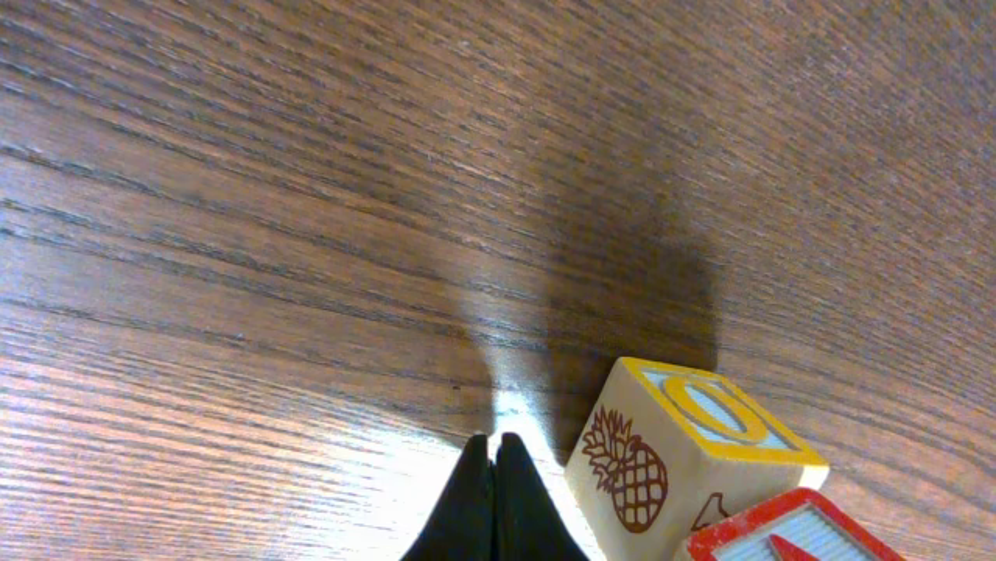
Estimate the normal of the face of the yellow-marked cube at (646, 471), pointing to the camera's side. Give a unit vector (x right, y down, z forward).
[-0.87, -0.24, -0.43]
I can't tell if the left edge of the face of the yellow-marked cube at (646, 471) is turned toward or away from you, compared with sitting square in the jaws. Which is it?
away
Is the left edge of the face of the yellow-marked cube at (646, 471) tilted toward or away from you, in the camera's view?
away
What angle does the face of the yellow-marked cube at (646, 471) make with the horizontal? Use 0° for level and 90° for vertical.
87°
